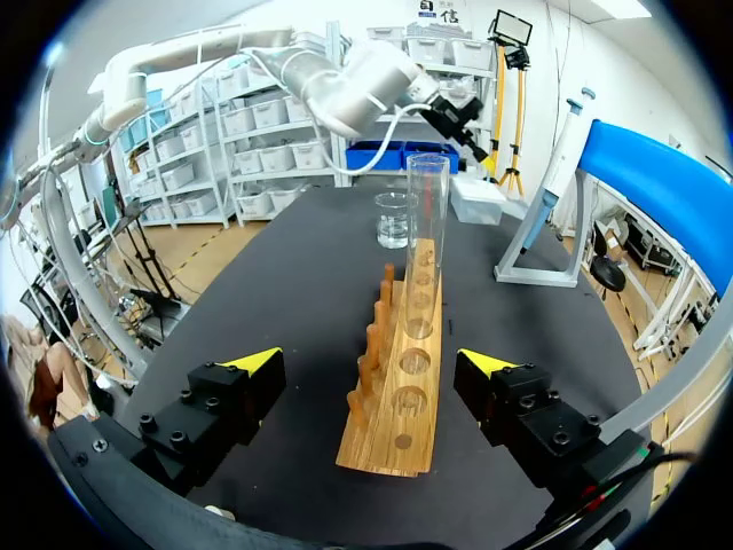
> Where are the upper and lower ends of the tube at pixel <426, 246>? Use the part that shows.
<428, 153> and <417, 338>
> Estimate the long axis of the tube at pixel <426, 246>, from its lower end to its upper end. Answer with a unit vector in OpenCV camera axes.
x=-0.07, y=-0.81, z=-0.58
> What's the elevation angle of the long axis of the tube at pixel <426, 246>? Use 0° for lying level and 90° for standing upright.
87°
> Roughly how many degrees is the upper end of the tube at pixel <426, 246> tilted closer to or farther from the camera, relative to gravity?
2° farther
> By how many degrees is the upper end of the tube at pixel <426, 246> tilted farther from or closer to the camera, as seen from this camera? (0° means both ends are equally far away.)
34° closer
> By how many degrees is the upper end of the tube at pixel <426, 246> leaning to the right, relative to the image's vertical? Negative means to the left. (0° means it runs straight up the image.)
3
